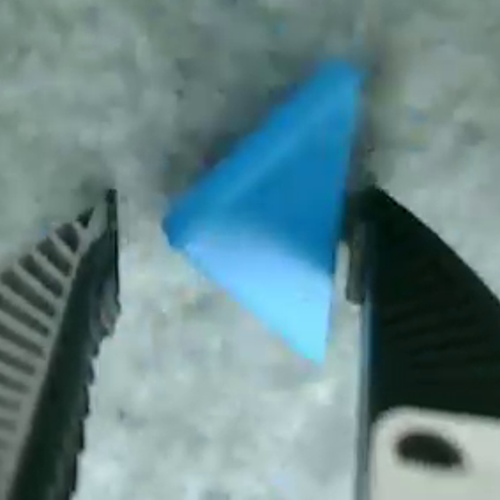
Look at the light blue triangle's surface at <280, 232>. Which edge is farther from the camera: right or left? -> the right edge
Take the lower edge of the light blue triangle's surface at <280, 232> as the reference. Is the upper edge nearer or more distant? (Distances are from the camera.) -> nearer
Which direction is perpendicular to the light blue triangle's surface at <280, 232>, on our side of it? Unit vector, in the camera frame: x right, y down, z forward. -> x=0.20, y=0.54, z=-0.82
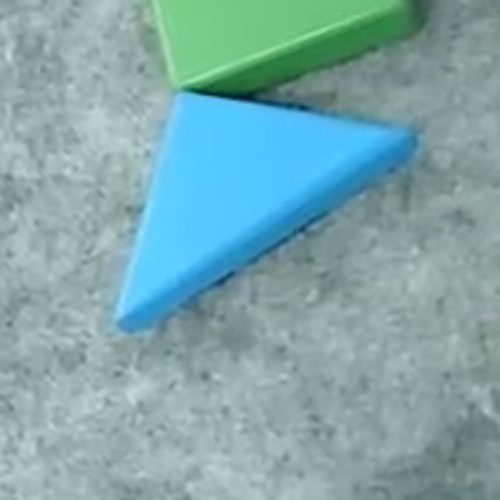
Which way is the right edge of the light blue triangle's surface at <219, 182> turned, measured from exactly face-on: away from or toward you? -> toward me
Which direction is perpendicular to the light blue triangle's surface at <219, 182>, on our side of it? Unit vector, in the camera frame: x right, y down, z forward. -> x=-0.33, y=-0.32, z=-0.89
